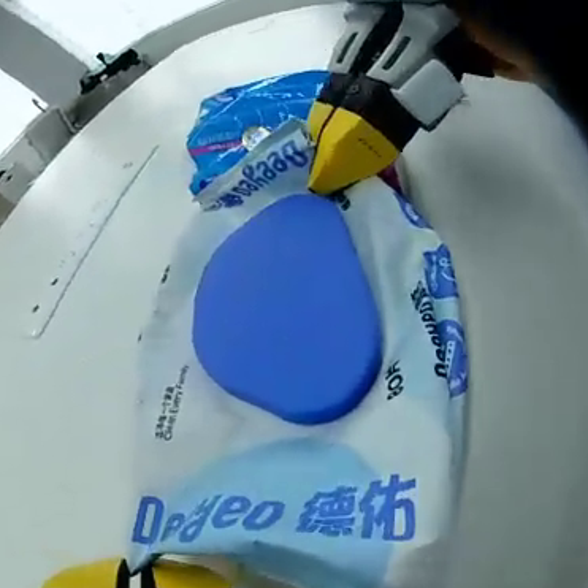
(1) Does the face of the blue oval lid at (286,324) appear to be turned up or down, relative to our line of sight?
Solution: Up
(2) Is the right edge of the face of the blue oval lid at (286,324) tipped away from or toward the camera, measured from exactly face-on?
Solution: Toward
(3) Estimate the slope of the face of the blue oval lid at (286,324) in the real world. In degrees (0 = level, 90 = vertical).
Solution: 2 degrees
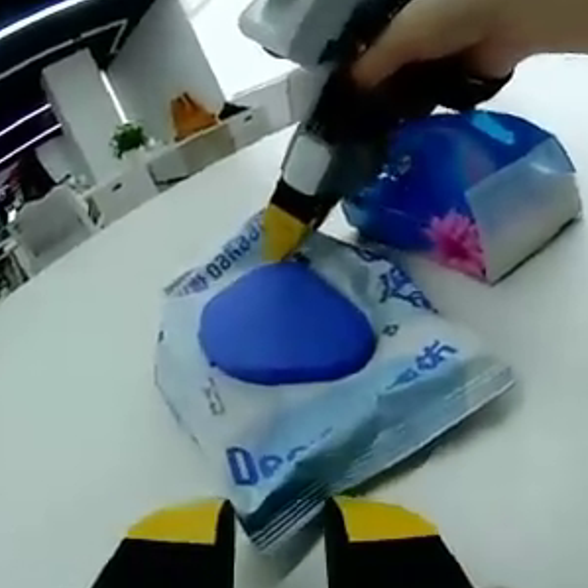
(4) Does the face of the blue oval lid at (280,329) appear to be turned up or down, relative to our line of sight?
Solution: Up
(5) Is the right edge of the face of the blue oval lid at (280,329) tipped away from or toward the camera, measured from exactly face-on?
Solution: Toward
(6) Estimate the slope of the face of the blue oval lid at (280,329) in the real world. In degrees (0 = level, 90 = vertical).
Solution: 4 degrees
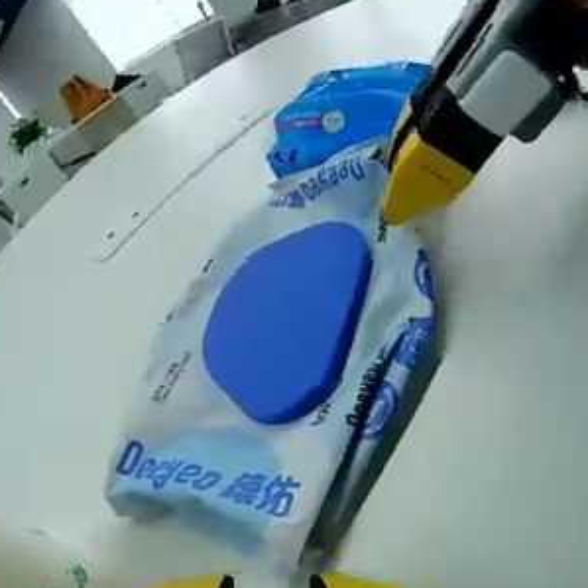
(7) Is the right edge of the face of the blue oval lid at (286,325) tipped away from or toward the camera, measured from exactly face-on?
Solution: Toward
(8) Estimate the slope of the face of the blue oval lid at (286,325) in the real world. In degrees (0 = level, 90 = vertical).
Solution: 4 degrees
